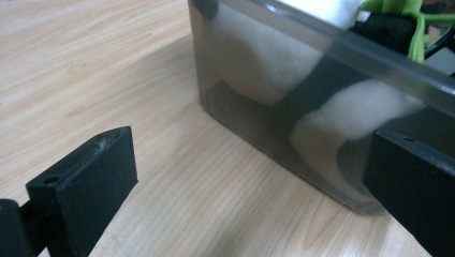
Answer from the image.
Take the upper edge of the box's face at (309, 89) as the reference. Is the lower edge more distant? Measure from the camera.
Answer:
Yes.
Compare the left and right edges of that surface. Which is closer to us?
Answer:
Right.
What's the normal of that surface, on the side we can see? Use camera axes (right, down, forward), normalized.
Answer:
(-0.62, 0.61, -0.50)
